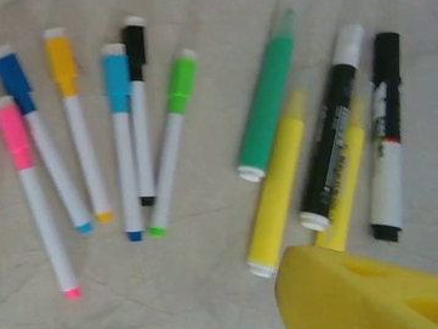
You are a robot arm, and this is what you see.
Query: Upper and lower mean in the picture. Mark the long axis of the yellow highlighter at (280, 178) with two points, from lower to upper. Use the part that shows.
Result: (259, 275) and (300, 82)
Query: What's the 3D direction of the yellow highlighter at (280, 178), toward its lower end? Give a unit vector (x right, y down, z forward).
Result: [-0.24, 0.93, -0.26]
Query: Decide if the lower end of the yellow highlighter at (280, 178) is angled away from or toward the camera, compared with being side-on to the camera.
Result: Toward
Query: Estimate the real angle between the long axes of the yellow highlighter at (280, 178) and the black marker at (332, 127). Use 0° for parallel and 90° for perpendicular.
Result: 1°
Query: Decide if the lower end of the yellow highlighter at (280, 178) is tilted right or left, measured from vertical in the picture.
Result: Left
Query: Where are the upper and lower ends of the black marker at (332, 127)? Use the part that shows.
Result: (351, 24) and (312, 230)
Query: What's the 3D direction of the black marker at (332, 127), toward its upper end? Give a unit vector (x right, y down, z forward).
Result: [0.25, -0.93, 0.27]
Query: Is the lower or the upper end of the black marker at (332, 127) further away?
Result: Upper
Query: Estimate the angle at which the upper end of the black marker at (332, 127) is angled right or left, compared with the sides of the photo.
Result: 11° right
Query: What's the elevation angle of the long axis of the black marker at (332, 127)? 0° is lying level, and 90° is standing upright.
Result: 0°
